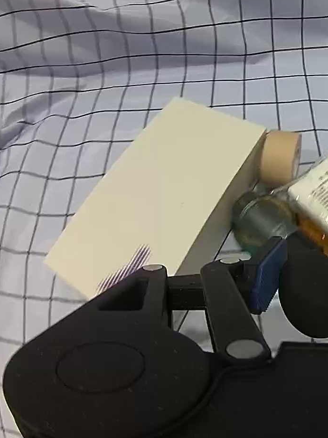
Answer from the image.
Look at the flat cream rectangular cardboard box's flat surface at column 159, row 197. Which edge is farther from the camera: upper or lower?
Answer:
upper
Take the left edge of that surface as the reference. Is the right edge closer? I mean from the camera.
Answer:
yes
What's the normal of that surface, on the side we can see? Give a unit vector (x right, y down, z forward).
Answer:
x=-0.22, y=-0.51, z=-0.83
